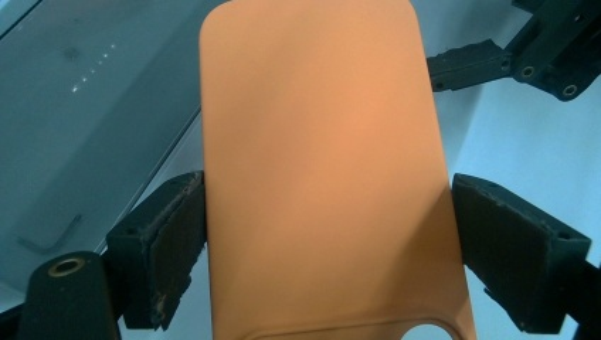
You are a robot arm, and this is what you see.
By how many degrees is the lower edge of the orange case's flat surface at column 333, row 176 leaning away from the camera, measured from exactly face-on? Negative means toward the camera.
-10

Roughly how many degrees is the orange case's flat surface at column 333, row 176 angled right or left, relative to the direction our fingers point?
Left by 1°.

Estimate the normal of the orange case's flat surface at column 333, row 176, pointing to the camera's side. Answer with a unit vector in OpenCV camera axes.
x=-0.01, y=-0.19, z=-0.98

